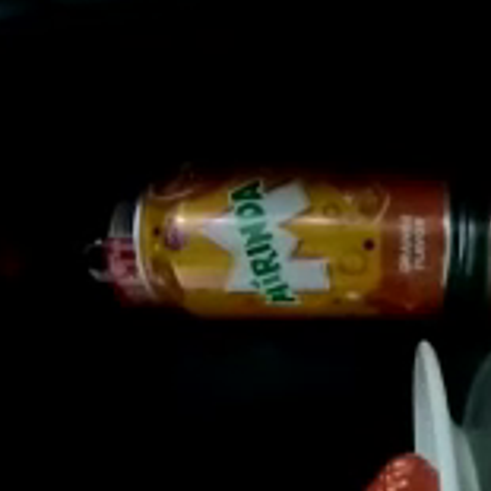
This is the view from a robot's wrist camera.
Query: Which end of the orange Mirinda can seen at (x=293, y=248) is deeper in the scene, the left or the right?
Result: Left
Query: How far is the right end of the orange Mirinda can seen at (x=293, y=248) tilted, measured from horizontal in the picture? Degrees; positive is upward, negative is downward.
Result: -2
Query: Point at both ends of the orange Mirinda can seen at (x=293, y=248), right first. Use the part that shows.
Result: (x=466, y=257) and (x=106, y=244)
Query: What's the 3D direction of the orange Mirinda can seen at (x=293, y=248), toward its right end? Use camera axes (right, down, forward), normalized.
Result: (0.97, 0.03, -0.26)
